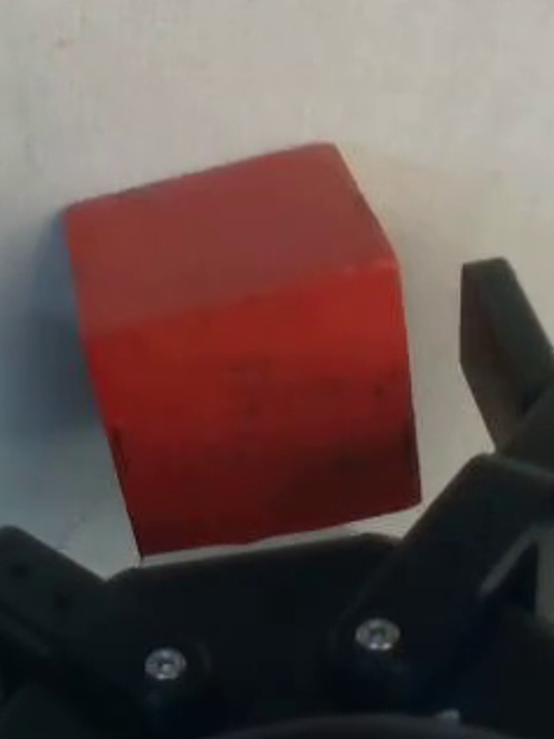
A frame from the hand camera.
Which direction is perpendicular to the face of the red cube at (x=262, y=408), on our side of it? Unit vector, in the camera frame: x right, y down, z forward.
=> [0.18, 0.51, -0.84]
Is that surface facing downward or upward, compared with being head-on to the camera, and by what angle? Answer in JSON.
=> {"direction": "down", "degrees": 32}
